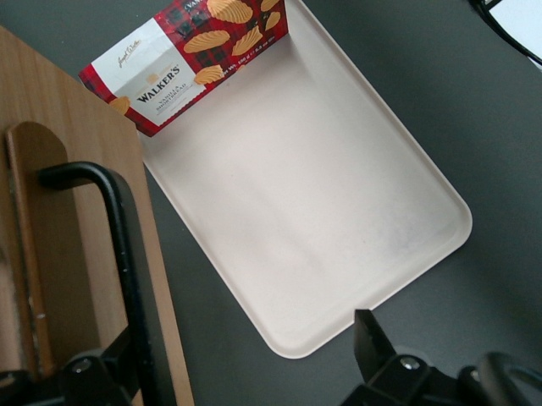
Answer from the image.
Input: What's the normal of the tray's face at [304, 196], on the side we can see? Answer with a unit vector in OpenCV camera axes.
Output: x=-0.10, y=-0.07, z=-0.99
